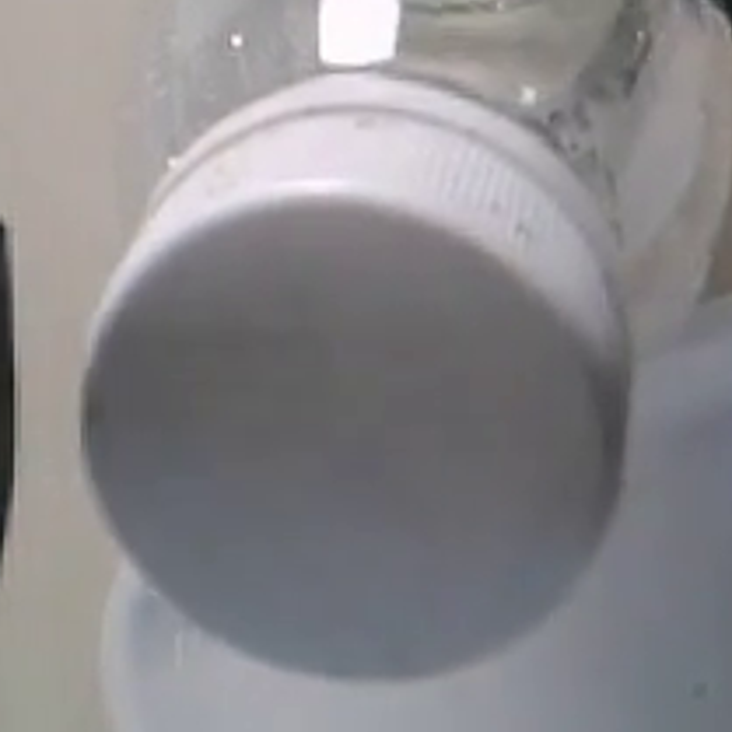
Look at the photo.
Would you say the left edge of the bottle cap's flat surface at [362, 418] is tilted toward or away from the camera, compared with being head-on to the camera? Away
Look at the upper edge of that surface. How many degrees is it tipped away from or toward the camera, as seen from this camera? 31 degrees toward
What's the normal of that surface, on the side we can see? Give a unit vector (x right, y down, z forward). [-0.14, 0.48, -0.87]
